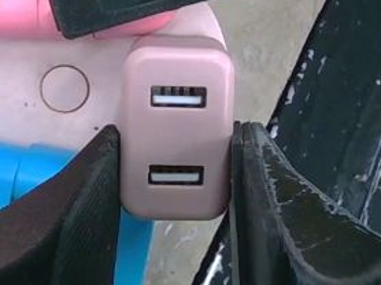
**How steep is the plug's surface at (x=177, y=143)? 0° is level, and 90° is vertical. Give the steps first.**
Normal (right, down, forward): x=-0.01, y=0.24, z=-0.97
Up: x=0.47, y=-0.10, z=-0.88
Result: 35 degrees

